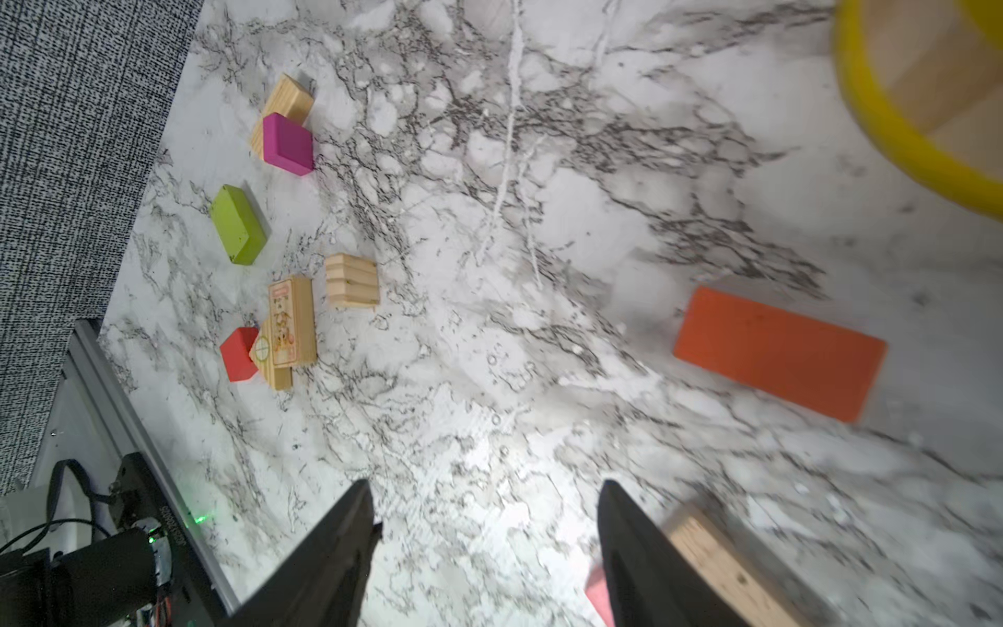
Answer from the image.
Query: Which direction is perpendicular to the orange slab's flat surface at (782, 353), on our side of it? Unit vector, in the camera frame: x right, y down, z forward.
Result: (-0.38, -0.03, -0.93)
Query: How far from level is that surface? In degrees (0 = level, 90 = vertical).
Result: 1°.
